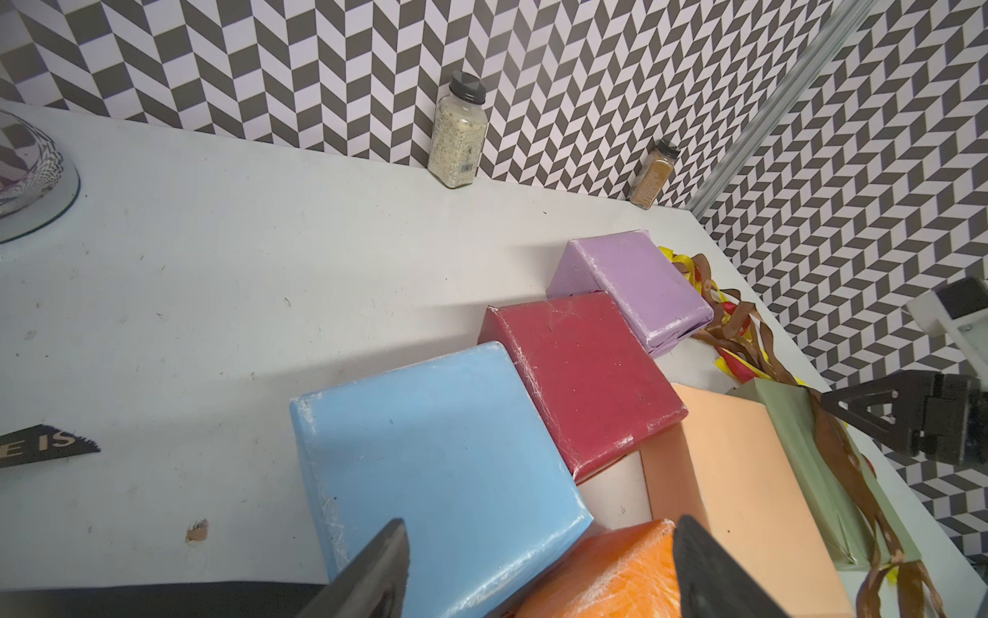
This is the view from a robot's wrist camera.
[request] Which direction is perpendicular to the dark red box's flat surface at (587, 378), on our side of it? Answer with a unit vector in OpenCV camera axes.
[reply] (0.32, -0.59, -0.74)
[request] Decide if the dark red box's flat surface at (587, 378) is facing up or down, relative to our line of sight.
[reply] Up.
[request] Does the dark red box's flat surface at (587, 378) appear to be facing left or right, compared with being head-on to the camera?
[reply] Right.
